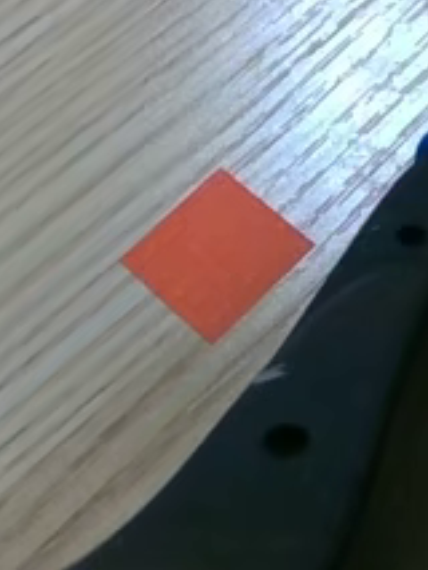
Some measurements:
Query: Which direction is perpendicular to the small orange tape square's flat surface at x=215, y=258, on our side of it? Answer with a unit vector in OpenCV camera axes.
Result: x=-0.24, y=-0.32, z=-0.92
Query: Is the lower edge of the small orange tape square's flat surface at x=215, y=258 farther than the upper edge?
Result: no
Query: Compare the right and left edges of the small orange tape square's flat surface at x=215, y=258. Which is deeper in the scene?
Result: left
